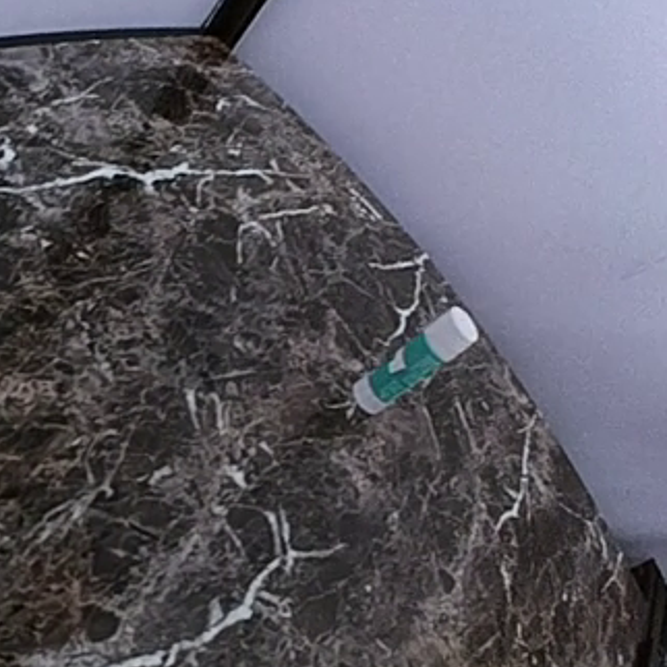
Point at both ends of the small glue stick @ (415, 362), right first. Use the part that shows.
(472, 319) and (357, 404)
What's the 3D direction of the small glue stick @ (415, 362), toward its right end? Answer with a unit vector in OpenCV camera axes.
x=0.66, y=-0.55, z=-0.52
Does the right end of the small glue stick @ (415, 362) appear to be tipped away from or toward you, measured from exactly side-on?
Toward me.
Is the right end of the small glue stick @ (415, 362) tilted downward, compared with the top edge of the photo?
No.
